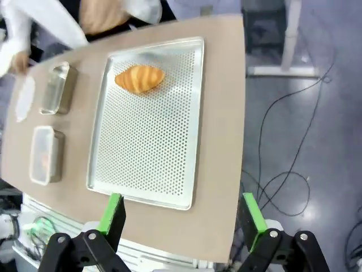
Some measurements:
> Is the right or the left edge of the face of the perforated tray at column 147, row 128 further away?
left
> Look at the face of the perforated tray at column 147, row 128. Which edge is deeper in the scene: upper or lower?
upper
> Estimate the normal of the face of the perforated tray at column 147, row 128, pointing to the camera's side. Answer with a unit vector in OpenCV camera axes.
[-0.35, -0.17, -0.92]
